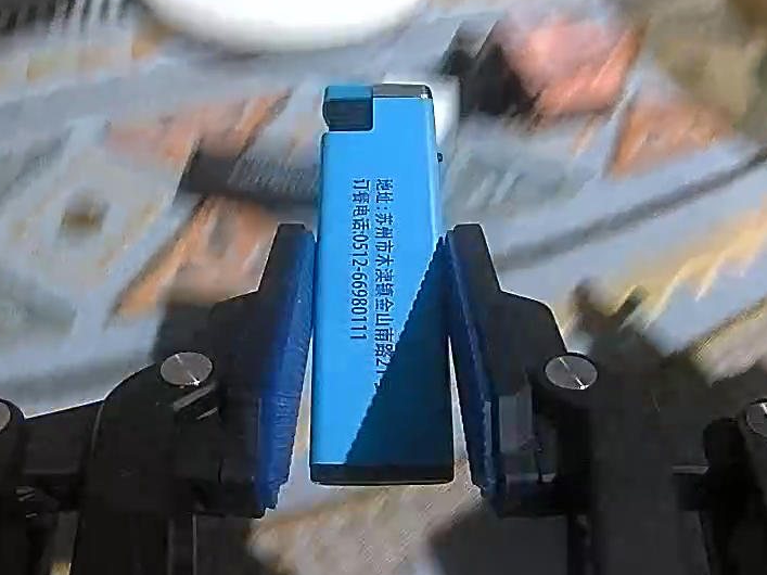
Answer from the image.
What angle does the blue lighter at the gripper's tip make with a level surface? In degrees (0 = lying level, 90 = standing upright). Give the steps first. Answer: Ends: lower (385, 484); upper (370, 83)
Axis, upper to lower (right, down, forward): (0.04, 0.94, -0.35)
Up: (0.09, -0.51, -0.86)
Result: 10 degrees.
